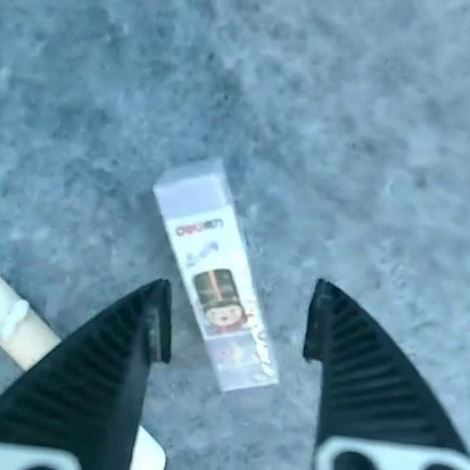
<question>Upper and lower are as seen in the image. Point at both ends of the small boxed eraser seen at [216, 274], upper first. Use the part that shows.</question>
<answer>[183, 166] and [252, 390]</answer>
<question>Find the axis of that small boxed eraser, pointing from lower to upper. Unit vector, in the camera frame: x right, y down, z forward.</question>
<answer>x=-0.24, y=-0.86, z=-0.46</answer>
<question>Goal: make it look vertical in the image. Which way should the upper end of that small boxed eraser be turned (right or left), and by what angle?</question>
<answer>turn it 17° right</answer>
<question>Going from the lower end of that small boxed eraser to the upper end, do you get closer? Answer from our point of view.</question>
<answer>yes</answer>
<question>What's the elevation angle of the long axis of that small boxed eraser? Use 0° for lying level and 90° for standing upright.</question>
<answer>5°</answer>
